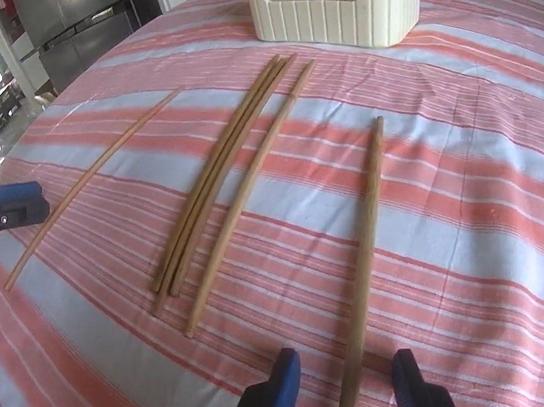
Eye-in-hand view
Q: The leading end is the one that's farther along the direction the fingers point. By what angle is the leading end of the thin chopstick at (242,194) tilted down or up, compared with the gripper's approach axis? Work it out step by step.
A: Ends: upper (314,60); lower (188,337)
Axis, lower to upper (right, down, forward): (0.30, -0.78, 0.56)
Fingers: (0.22, -0.05, 0.97)
Result: up by 49 deg
